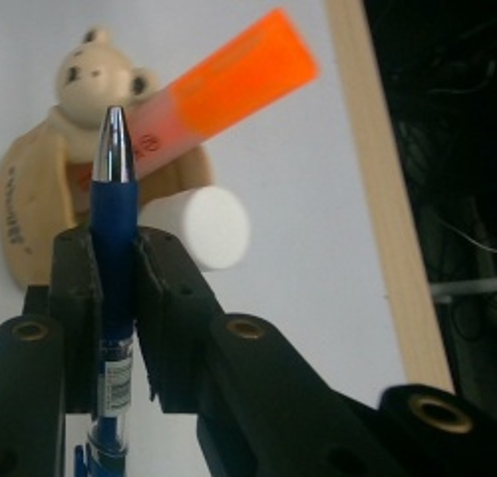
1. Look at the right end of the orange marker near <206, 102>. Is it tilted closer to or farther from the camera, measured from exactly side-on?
Closer.
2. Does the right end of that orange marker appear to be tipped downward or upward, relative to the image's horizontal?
Up.
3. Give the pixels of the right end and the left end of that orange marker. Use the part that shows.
<302, 41> and <124, 154>
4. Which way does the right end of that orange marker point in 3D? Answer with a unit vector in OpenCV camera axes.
x=0.85, y=-0.31, z=-0.43
